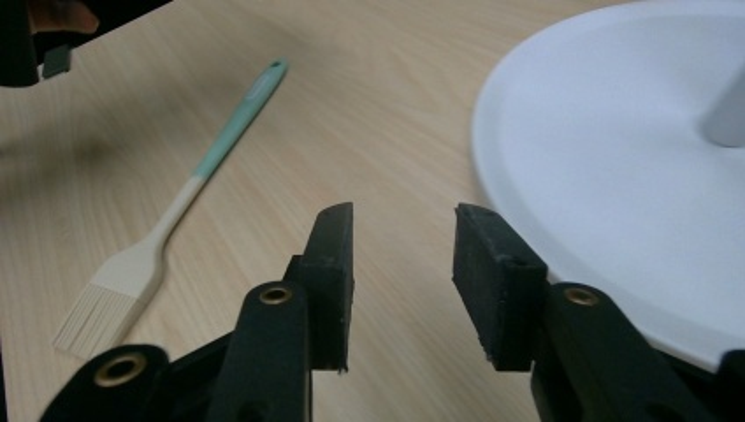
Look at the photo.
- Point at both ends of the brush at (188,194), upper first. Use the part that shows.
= (283,60) and (75,354)
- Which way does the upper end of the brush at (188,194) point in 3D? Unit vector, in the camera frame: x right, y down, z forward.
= (0.34, -0.81, 0.47)
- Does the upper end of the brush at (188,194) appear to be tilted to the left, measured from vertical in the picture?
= nope
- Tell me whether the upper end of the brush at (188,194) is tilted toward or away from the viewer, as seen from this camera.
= away
